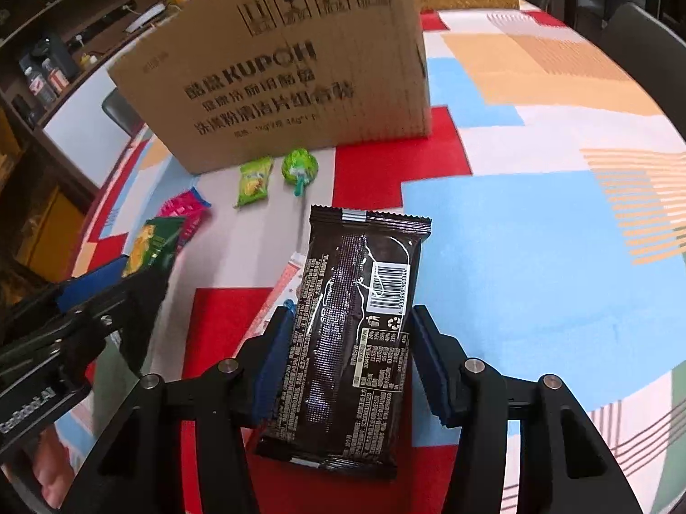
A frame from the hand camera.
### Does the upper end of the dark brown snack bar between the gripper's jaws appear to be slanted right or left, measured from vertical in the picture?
right

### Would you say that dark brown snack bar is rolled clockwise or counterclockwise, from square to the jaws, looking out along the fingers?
clockwise

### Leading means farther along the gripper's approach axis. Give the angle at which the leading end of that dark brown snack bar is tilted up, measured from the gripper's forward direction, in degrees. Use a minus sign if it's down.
50

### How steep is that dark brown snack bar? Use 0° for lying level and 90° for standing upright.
3°

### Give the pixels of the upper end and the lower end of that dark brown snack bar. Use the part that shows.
(371, 208) and (326, 473)

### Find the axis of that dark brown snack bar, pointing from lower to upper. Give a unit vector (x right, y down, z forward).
(0.17, -0.92, 0.35)

